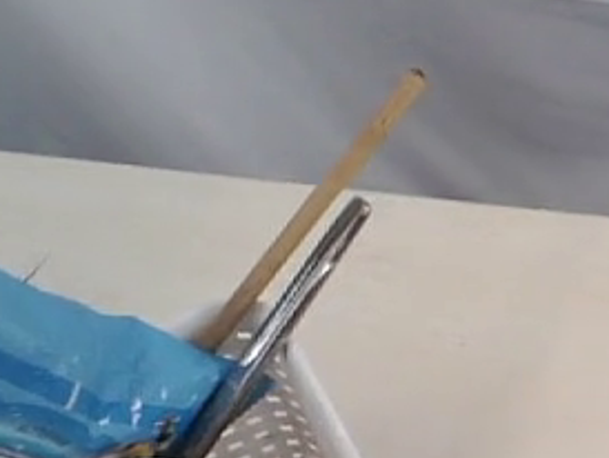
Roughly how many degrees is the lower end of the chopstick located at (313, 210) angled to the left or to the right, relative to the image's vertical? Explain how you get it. Ends: lower (203, 348); upper (422, 72)
Result: 38 deg to the left.
